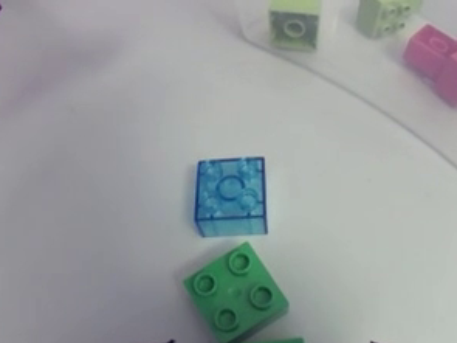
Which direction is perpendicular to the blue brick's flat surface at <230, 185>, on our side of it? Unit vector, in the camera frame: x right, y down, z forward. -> (-0.14, -0.51, -0.85)
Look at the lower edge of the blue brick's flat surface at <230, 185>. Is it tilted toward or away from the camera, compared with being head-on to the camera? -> toward the camera
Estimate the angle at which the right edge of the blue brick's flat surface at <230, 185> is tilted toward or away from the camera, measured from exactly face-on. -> toward the camera by 9°
